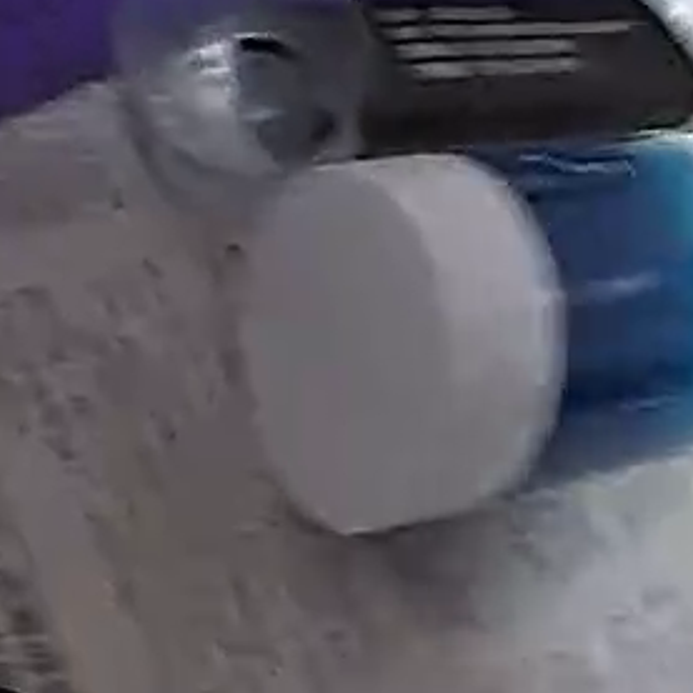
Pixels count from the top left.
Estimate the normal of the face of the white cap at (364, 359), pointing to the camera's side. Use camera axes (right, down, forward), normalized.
[-0.75, 0.14, -0.65]
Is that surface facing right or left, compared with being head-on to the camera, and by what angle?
left by 48 degrees
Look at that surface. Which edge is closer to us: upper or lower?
the upper edge
